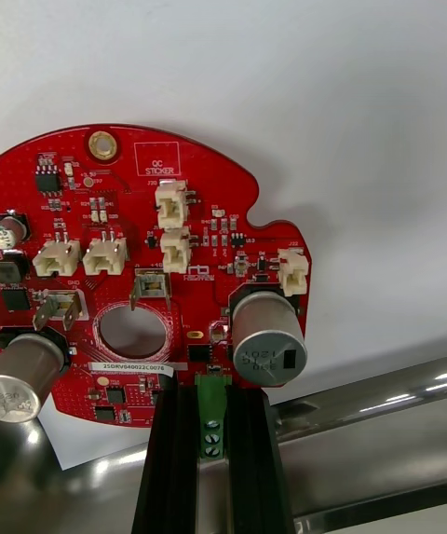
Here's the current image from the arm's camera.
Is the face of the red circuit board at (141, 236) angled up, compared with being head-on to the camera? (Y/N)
N
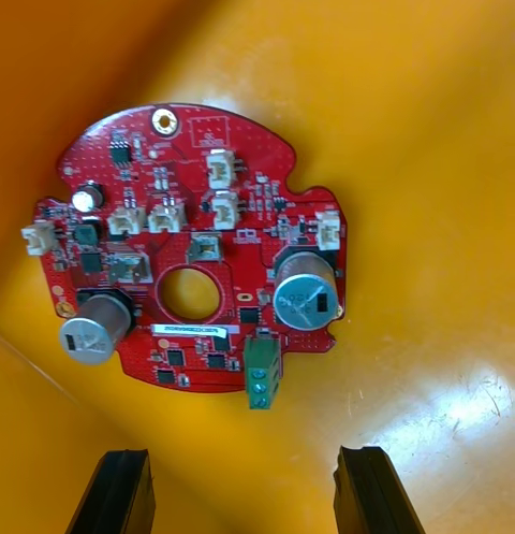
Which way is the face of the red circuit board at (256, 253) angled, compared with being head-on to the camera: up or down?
down
